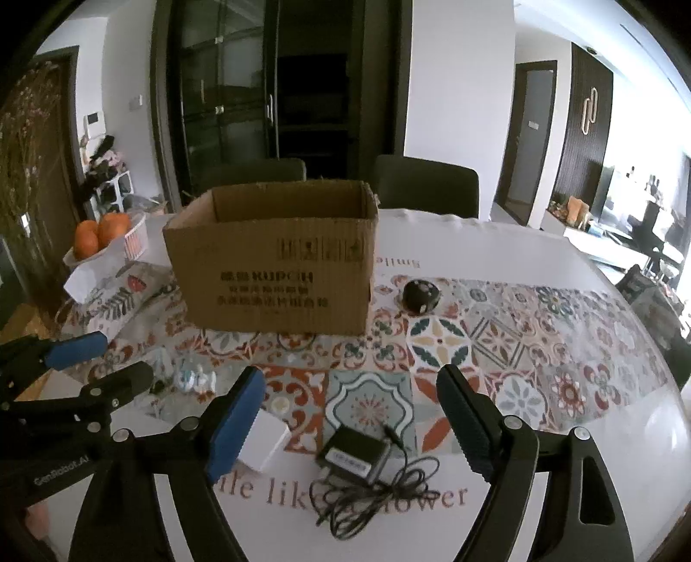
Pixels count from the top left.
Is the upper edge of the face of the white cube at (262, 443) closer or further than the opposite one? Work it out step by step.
Normal (right, down, forward): (0.03, -0.80, -0.61)
Result: further
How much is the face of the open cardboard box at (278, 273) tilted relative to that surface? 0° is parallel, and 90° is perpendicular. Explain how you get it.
Normal (right, down, forward): (-0.01, 0.60, -0.80)
Other normal: (0.03, -0.80, -0.61)
Result: 90°
